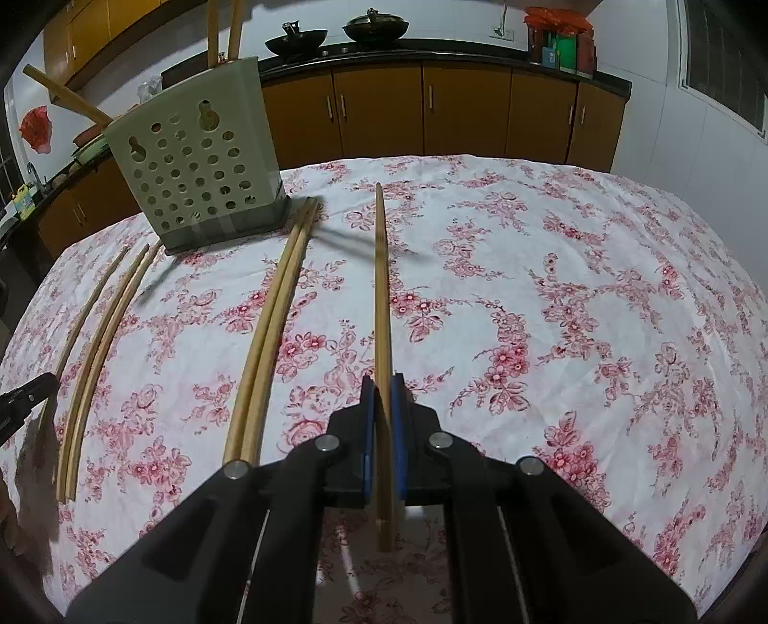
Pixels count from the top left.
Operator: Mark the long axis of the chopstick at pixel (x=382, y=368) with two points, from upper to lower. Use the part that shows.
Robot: (x=380, y=183) and (x=385, y=551)
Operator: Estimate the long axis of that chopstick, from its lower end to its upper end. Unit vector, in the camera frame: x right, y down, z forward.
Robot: x=-0.01, y=-0.76, z=0.65
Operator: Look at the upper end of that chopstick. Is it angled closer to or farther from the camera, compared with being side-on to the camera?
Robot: farther from the camera
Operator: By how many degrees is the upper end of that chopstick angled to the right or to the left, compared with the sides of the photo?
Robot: 1° to the left
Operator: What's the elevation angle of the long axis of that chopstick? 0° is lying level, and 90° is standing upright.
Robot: 0°
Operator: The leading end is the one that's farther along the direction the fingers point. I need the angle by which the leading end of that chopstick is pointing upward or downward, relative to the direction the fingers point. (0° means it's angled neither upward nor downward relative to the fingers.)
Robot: 35° upward
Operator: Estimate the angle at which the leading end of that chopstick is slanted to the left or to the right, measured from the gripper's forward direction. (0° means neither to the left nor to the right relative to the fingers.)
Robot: 1° to the left
